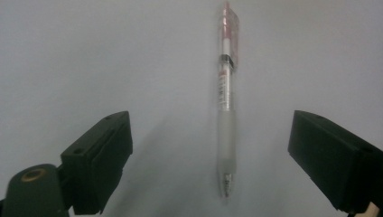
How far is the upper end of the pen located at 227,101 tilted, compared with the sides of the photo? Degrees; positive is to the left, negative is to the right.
-1
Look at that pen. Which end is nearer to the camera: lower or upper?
the lower end
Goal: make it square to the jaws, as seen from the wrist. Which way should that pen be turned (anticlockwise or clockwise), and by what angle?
turn it 5 degrees anticlockwise
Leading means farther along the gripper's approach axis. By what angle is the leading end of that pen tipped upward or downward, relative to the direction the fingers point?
55 degrees upward
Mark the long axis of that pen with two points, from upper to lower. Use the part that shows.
228,2 and 225,197
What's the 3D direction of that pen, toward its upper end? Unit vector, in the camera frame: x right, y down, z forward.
(0.07, -0.95, 0.30)
